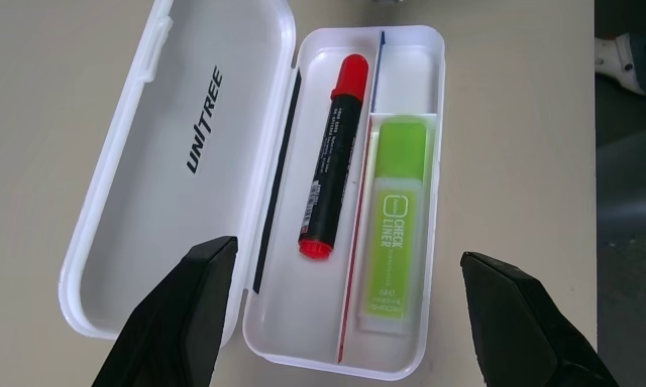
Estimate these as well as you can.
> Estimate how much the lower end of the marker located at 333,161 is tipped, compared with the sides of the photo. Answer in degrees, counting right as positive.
-13
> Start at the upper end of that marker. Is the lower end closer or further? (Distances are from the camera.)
closer
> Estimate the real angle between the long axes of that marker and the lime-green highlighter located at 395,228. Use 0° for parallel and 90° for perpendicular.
6°
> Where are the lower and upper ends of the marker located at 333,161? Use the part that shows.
311,258 and 357,54
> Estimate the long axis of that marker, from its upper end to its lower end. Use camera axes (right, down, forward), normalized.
x=-0.21, y=0.89, z=-0.40
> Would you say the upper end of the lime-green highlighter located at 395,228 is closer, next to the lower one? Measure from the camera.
no
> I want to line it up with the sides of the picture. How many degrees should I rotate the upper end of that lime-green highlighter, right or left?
turn it 4° left
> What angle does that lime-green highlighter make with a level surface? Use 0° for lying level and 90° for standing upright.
2°
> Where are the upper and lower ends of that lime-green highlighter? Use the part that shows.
402,120 and 388,333
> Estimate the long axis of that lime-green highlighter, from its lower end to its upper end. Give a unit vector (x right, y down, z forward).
x=0.11, y=-0.91, z=0.39
